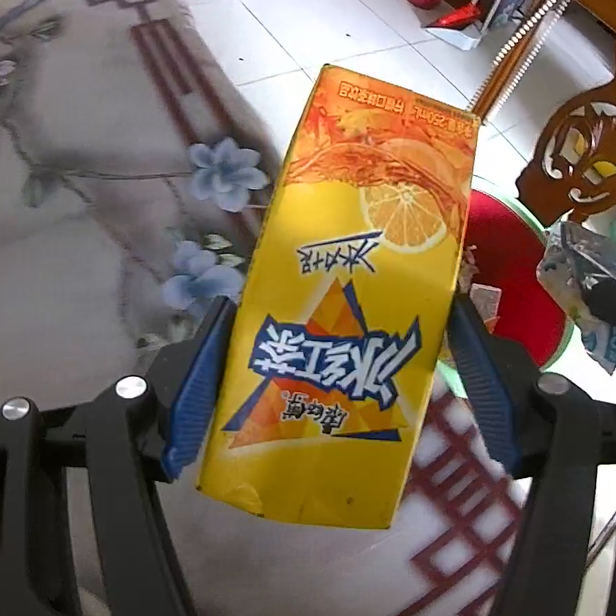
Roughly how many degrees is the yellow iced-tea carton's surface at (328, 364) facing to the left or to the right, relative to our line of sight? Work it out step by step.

Normal (right, down, forward): [0.08, -0.10, -0.99]
Result: 7° to the right

